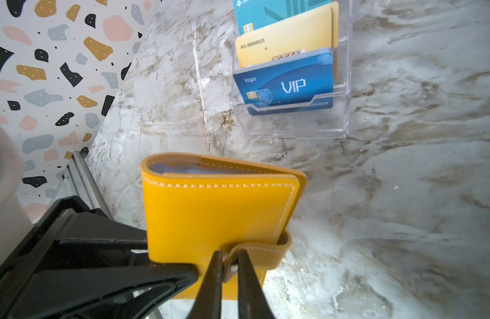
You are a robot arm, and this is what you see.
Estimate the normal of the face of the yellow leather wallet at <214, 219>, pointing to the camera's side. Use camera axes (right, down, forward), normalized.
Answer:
[0.11, 0.55, -0.83]
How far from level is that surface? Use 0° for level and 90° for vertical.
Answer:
56 deg
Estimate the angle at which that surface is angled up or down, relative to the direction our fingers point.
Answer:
6 deg down
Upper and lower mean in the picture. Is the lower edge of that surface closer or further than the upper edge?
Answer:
Further
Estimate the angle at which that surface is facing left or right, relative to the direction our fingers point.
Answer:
2 deg right
